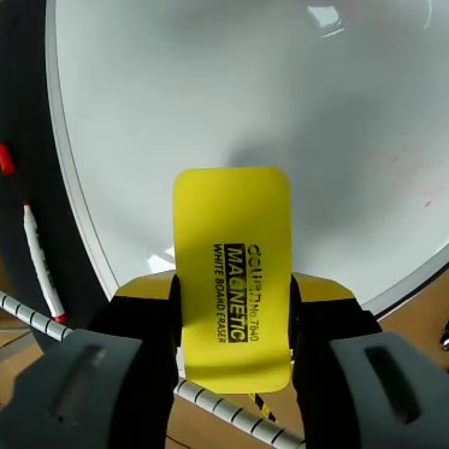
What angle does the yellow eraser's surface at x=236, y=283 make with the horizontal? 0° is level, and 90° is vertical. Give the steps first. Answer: Normal (right, down, forward): [-0.04, 0.02, -1.00]
Up: [-0.11, 0.12, -0.99]
Result: 7°
